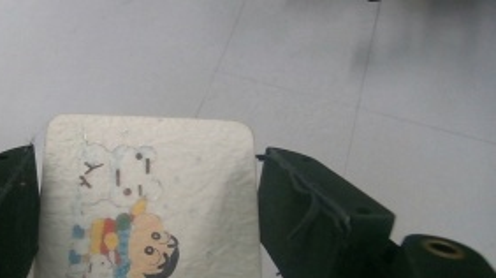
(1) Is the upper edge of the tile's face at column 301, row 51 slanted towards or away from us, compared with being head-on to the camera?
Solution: Away from us
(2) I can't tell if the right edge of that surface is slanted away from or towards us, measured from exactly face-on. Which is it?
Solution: Away from us
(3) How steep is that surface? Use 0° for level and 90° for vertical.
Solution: 1°
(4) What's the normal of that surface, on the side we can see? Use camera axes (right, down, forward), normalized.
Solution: [0.22, -0.62, -0.76]
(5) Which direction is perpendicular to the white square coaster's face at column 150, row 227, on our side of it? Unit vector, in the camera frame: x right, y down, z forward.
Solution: [0.34, -0.38, -0.86]
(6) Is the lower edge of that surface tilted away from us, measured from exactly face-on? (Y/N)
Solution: N
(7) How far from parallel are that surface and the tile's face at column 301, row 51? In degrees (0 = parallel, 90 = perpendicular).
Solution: 16°
